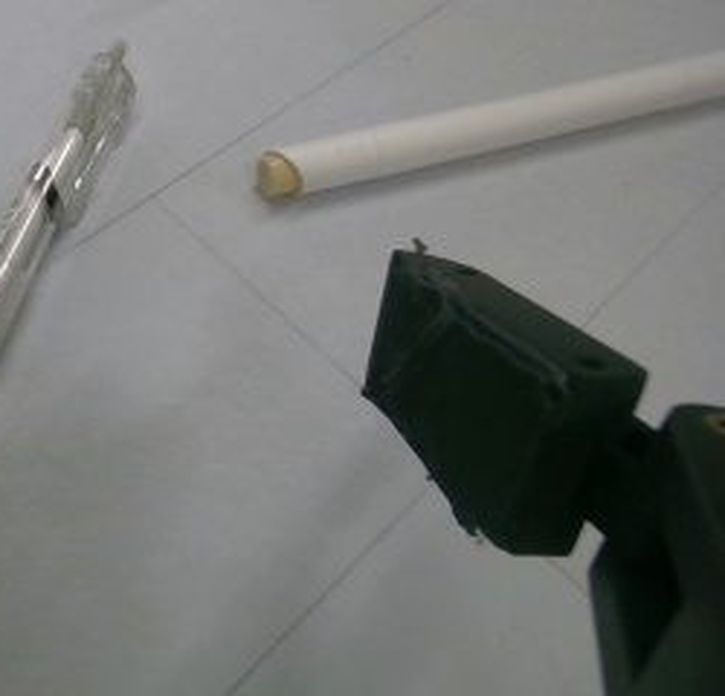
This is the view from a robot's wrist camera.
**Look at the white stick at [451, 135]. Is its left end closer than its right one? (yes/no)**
Yes

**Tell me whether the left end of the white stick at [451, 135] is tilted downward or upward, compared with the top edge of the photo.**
Down

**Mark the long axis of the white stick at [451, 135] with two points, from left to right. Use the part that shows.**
[257, 180] and [723, 70]

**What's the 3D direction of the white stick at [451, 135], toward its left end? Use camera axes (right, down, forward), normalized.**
[-0.84, 0.25, -0.48]

